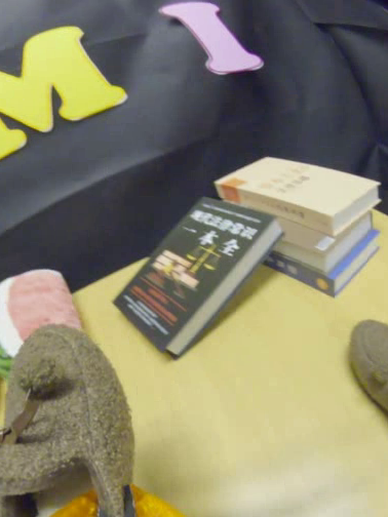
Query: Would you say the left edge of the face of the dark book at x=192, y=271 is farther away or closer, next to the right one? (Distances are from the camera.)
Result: Farther away.
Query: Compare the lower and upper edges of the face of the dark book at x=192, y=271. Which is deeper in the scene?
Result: Upper.
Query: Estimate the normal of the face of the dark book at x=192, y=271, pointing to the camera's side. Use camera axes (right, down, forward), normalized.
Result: [-0.50, -0.53, -0.69]
